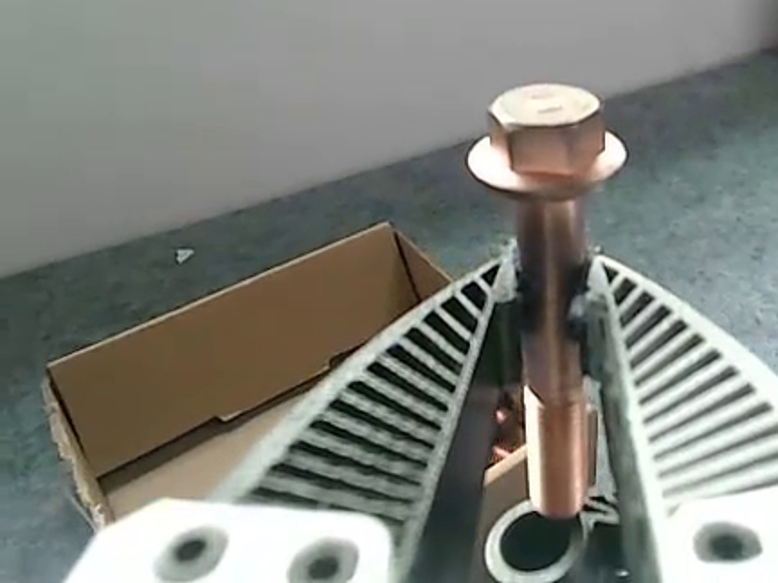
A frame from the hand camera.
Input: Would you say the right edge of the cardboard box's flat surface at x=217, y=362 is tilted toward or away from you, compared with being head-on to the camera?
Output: Away.
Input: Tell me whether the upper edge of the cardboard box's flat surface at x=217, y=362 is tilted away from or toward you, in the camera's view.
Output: Toward.
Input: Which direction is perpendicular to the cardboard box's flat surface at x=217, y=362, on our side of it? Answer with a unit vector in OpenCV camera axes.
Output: (0.41, 0.20, -0.89)
